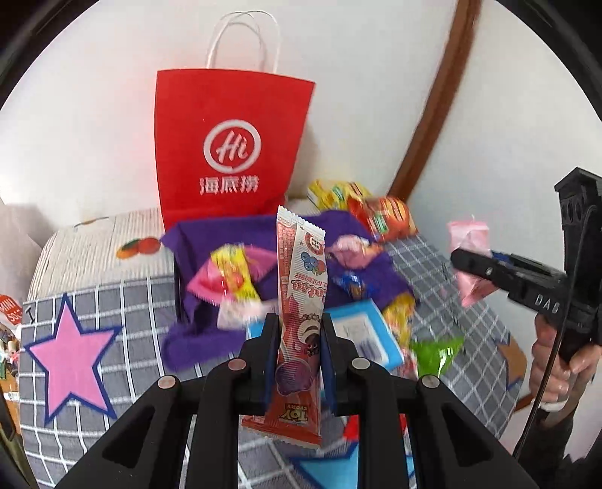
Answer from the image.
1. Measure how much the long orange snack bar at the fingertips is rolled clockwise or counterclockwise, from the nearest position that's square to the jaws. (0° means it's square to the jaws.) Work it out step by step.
Ends: upper (302, 207); lower (296, 447)
Axis, lower to upper (right, down, forward): x=0.02, y=-0.91, z=0.41
Fingers: x=-0.03, y=-0.19, z=0.98
Result: 2 degrees CW
